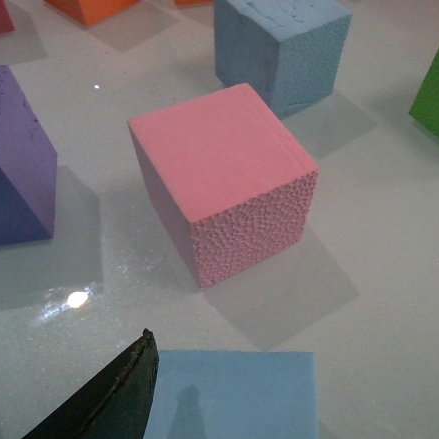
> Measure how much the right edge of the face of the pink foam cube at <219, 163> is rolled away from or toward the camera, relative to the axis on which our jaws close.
Away by 3 deg
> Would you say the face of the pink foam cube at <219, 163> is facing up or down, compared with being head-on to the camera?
Up
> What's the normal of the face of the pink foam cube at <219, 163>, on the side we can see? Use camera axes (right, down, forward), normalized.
[-0.03, -0.56, -0.83]
